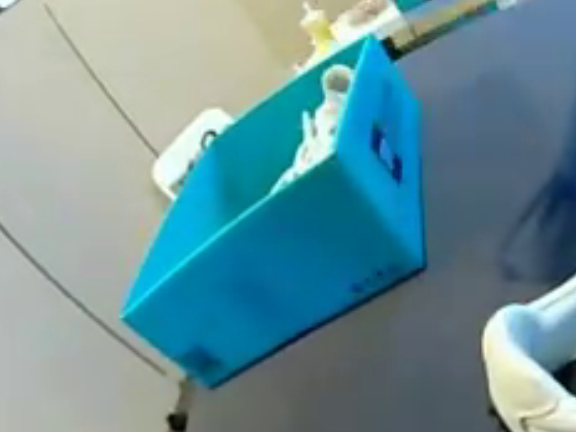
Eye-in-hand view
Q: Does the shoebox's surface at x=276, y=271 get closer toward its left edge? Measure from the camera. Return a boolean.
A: false
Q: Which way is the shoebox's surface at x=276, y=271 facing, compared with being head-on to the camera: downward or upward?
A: downward
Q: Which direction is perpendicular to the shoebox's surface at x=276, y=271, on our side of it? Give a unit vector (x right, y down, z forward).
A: [-0.14, 0.58, -0.81]
